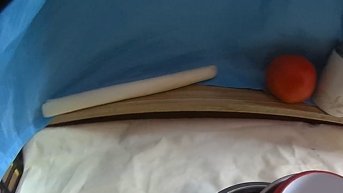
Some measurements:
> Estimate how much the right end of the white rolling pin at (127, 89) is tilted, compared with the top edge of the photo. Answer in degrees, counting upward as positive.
13
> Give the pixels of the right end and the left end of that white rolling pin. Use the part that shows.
(216, 77) and (42, 115)
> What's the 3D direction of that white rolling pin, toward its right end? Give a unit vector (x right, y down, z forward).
[0.98, -0.12, 0.18]
